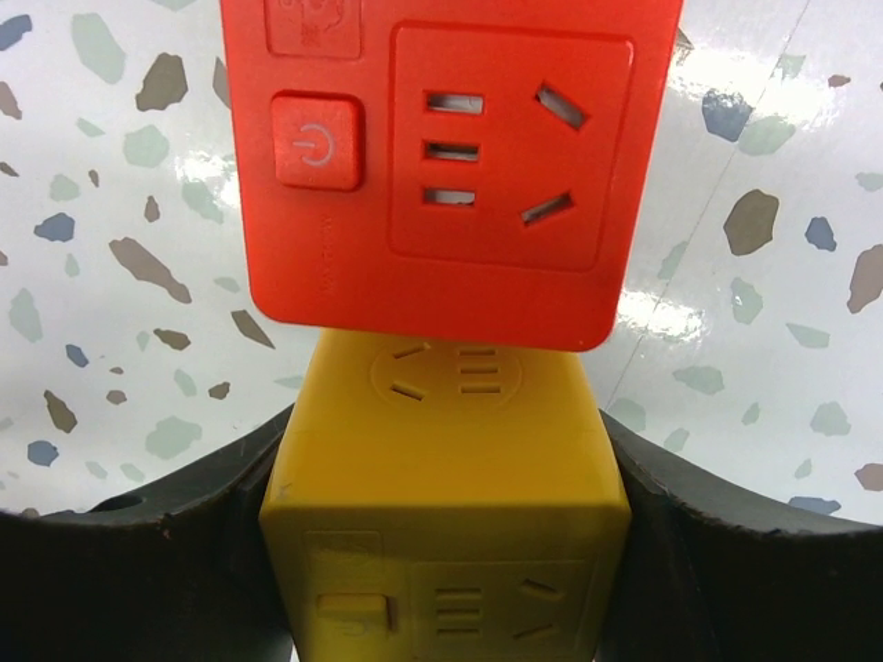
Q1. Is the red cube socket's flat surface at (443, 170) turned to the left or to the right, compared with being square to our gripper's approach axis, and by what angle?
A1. Left by 5 degrees

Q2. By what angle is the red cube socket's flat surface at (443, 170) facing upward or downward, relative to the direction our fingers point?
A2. Up by 24 degrees

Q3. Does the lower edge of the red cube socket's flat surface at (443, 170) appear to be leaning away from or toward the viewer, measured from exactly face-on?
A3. Away

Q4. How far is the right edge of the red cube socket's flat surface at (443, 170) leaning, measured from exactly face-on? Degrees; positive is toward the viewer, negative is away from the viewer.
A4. 6

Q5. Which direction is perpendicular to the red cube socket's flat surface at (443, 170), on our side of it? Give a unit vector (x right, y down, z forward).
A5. x=-0.10, y=0.42, z=-0.90

